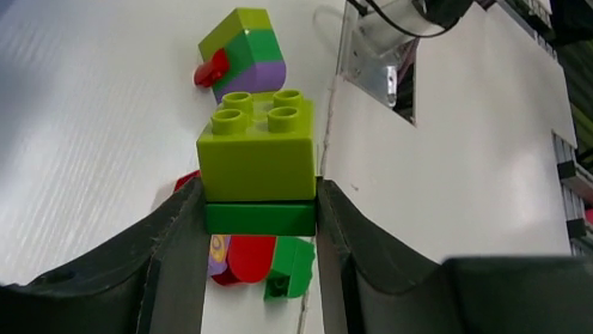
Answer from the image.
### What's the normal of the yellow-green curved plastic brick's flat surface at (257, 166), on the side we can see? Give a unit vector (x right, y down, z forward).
[-0.06, 0.44, -0.90]

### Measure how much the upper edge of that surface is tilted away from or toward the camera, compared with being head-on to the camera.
Toward the camera by 26 degrees.

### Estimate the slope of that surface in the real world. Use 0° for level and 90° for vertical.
60 degrees.

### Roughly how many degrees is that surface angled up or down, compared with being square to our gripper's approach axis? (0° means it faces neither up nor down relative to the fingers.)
Up by 28 degrees.

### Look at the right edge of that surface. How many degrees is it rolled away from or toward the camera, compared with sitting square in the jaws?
Toward the camera by 5 degrees.

